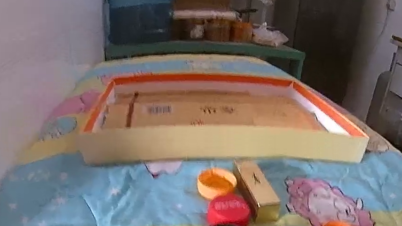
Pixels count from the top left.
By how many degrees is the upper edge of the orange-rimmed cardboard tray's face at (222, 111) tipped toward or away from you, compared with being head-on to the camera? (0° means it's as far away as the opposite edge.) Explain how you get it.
Normal (right, down, forward): x=0.04, y=-0.95, z=-0.31
Result: 72° away from me.

